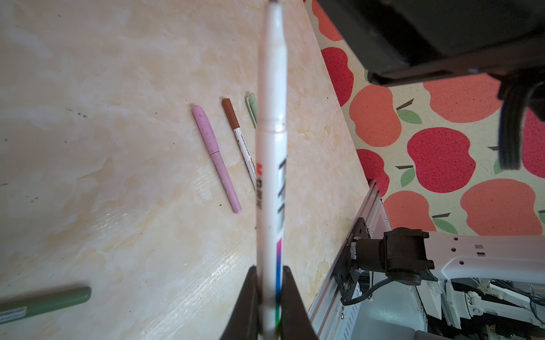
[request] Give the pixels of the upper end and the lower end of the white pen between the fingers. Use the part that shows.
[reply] (273, 0) and (268, 339)
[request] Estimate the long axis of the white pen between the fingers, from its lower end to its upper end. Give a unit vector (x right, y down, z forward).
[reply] [0.02, -0.96, -0.30]
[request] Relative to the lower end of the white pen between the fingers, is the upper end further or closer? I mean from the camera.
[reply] Closer
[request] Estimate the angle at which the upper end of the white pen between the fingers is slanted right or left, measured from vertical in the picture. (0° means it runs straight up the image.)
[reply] 1 deg right
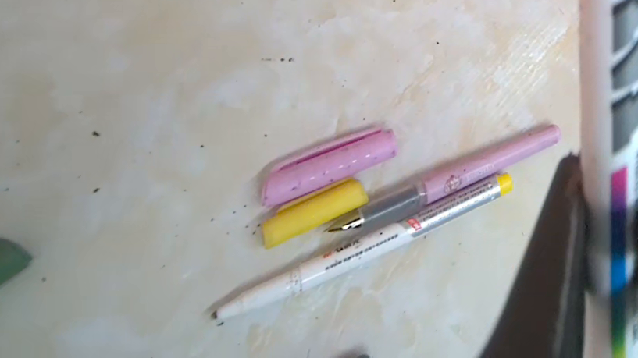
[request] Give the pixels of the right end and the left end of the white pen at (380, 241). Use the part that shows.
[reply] (511, 180) and (212, 319)
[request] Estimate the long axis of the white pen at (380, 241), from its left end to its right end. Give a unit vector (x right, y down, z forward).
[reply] [0.97, -0.25, 0.05]
